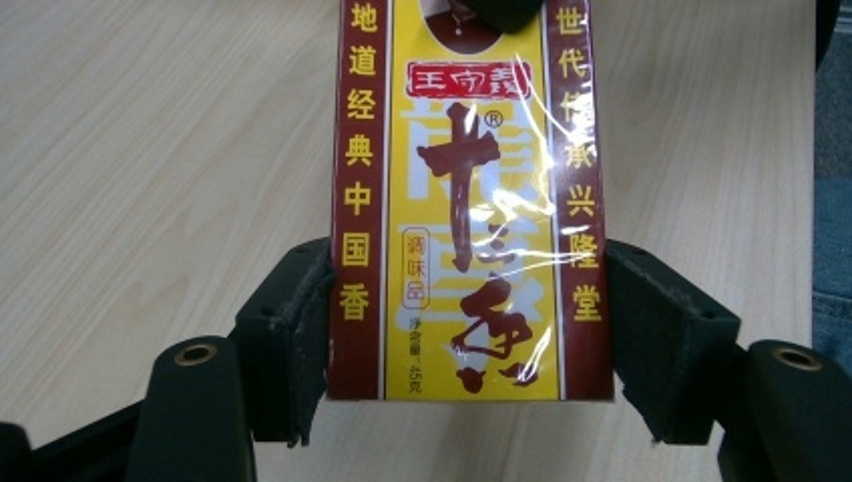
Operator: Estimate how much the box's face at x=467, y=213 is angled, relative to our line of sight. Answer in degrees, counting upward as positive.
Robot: 16
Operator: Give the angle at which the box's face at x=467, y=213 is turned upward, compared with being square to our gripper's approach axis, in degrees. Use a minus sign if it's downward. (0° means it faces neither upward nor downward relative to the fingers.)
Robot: 30
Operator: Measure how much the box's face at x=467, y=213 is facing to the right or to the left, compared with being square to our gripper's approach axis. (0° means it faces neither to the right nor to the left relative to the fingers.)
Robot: 1 degree to the left
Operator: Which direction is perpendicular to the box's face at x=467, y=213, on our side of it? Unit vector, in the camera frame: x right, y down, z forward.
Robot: (-0.02, -0.22, -0.97)
